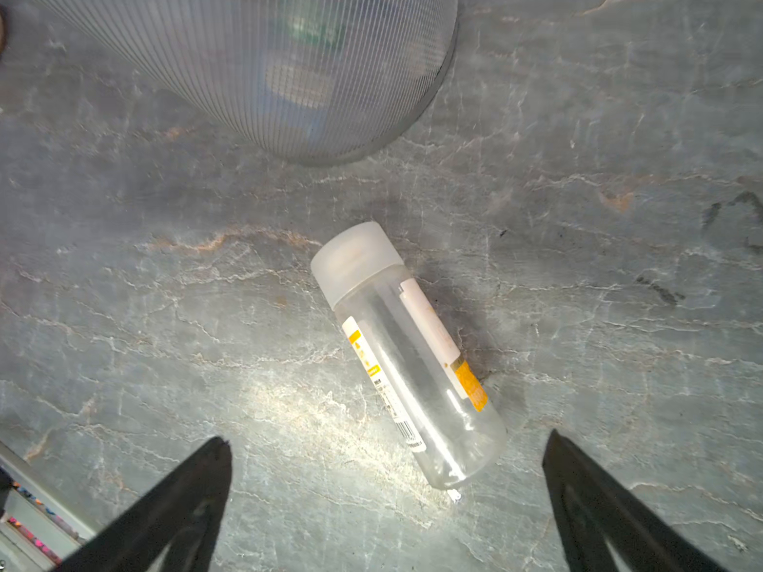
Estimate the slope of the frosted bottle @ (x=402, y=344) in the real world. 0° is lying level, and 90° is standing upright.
0 degrees
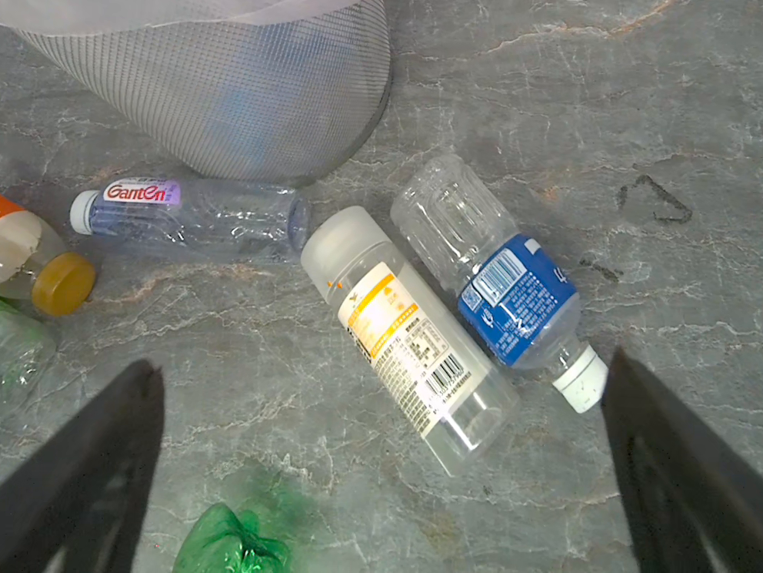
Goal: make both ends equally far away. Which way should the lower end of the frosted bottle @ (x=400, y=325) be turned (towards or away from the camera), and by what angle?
Turn it 12 degrees away from the camera
